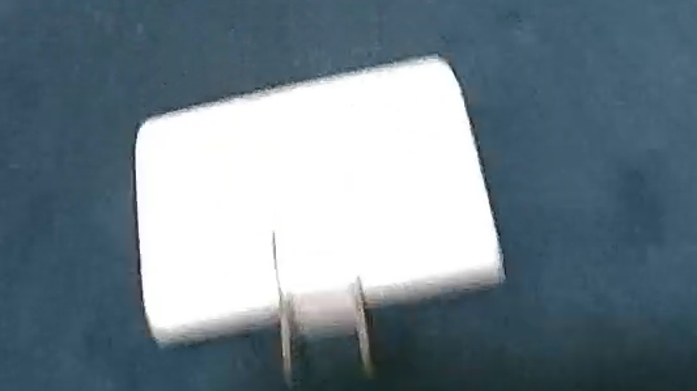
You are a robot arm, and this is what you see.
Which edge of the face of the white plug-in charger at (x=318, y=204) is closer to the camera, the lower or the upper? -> lower
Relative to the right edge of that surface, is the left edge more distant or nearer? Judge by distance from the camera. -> more distant
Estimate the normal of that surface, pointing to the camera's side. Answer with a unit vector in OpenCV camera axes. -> x=-0.13, y=-0.29, z=-0.95
